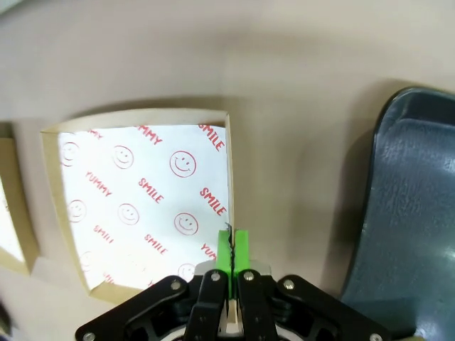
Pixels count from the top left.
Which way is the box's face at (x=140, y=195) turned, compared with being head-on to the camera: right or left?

left

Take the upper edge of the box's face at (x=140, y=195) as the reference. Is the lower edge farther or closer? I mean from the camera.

farther

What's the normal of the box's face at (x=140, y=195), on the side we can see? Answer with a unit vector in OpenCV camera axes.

[-0.12, 0.28, -0.95]

